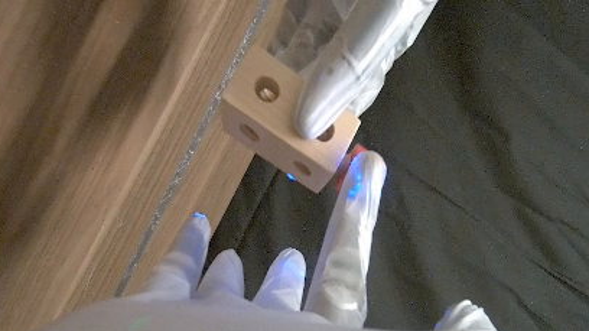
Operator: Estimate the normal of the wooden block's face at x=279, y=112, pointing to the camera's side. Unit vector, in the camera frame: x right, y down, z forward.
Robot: x=0.14, y=-0.23, z=-0.96
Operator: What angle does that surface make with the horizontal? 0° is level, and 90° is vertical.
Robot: 82 degrees
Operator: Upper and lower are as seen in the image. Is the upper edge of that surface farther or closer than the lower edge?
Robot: Farther
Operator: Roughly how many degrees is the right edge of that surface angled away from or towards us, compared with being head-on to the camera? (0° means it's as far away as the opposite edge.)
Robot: 6 degrees away
